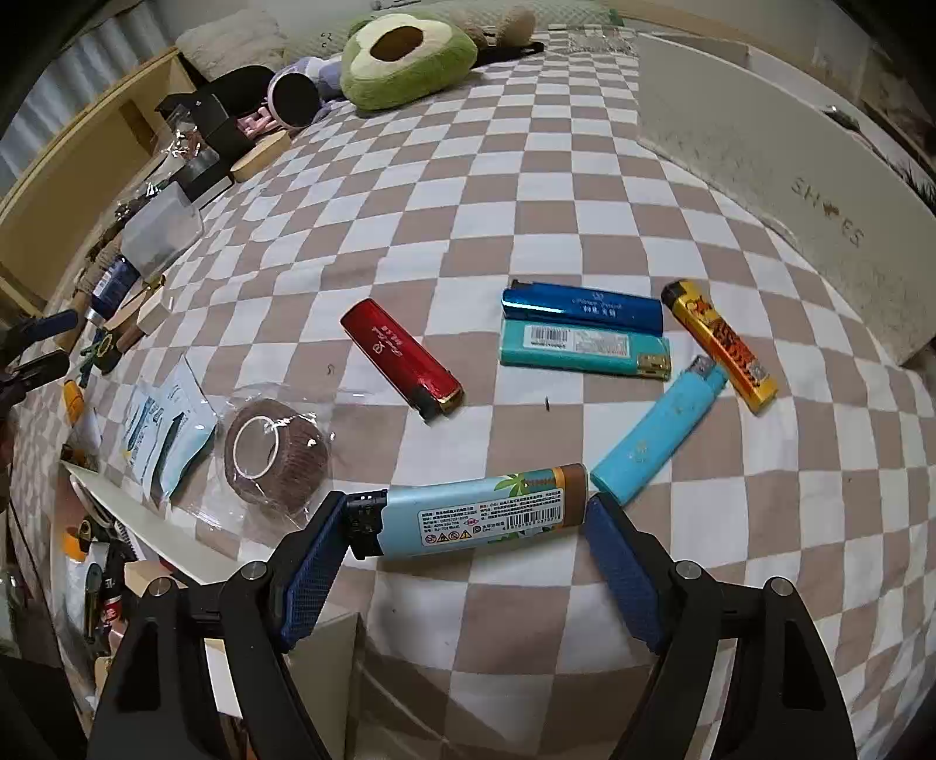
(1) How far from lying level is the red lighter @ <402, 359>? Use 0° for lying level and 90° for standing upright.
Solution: 2°
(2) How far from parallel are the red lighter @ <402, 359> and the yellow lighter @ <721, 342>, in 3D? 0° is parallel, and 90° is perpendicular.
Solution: 16°
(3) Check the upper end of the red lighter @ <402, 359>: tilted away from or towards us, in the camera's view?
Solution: Away
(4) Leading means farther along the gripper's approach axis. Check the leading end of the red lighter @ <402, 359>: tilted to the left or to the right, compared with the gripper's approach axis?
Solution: Left
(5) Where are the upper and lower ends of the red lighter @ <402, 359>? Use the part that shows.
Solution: <353, 306> and <451, 413>
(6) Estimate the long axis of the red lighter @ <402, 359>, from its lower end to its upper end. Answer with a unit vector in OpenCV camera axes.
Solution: x=-0.65, y=-0.64, z=0.42
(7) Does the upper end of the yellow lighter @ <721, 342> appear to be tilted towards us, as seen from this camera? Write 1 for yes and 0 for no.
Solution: 0
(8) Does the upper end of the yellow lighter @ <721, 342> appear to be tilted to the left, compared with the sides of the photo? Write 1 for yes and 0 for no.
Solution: 1
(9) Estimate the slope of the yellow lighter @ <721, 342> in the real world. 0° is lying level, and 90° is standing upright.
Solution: 1°
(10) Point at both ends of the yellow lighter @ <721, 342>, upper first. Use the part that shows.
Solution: <668, 283> and <767, 405>
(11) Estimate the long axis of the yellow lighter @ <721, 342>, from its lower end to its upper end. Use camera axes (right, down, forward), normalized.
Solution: x=-0.41, y=-0.76, z=0.50
